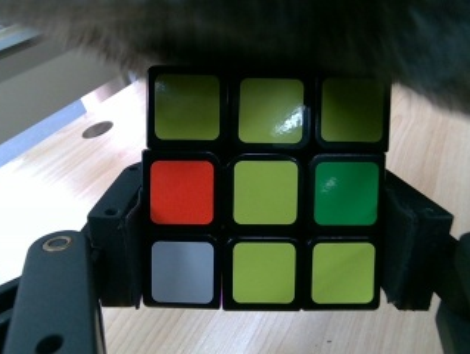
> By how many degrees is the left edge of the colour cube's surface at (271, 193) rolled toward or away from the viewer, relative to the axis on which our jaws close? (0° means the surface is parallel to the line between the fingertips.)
away from the viewer by 2°
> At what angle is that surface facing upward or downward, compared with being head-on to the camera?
downward by 6°
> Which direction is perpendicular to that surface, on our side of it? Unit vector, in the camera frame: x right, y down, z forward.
(0.02, 0.05, -1.00)
